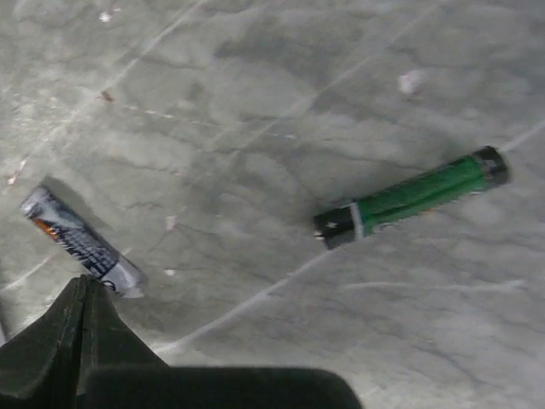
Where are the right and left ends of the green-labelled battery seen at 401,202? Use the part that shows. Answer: 503,159 and 316,237
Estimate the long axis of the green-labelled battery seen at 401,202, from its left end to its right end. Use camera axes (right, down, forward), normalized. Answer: (0.90, -0.43, -0.05)
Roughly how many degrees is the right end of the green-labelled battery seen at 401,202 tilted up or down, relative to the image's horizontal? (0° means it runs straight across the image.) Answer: 23° up
